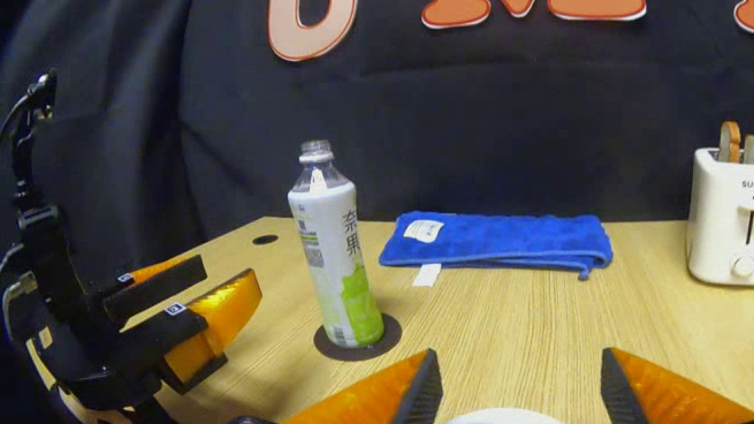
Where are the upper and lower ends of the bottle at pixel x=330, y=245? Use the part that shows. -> x=311, y=141 and x=361, y=347
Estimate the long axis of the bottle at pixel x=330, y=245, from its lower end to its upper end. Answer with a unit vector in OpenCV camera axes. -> [-0.15, -0.96, -0.24]
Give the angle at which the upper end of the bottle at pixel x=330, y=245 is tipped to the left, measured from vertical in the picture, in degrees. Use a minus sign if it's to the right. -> 14
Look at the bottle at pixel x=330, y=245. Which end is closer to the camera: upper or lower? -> upper
